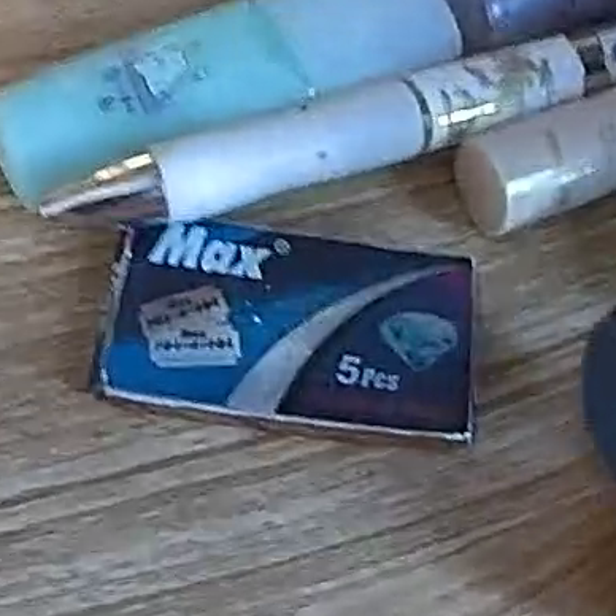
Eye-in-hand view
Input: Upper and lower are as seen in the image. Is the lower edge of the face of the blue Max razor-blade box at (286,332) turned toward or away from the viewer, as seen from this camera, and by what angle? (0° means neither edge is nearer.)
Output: toward the viewer by 20°
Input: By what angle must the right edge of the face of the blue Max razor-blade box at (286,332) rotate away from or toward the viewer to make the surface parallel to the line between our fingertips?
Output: turn it toward the viewer by 4°
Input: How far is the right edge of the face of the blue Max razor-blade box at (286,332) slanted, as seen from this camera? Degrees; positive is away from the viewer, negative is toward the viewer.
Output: 7
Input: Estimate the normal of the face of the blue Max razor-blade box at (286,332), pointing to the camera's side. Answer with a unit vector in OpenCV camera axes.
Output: [0.13, -0.36, -0.92]
